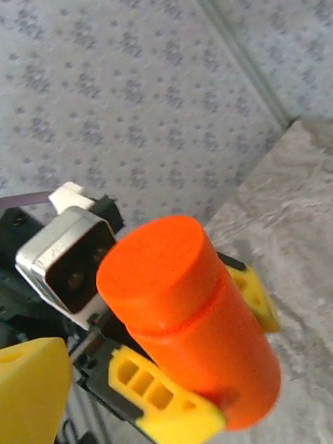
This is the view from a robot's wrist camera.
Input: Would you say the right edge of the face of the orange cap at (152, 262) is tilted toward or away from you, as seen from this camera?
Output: toward me
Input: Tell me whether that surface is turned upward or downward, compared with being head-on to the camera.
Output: upward
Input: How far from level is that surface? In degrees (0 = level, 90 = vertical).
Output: 15 deg
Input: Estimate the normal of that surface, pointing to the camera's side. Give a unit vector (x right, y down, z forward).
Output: [-0.41, -0.73, -0.55]
